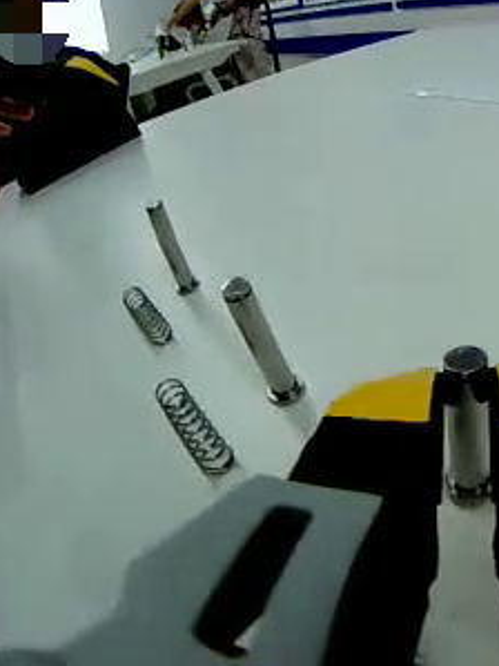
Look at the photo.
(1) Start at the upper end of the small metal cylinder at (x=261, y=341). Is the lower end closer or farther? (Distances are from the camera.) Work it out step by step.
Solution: Ends: lower (x=293, y=403); upper (x=232, y=279)
Axis, upper to lower (right, down, forward): x=0.33, y=0.72, z=0.61
Result: farther
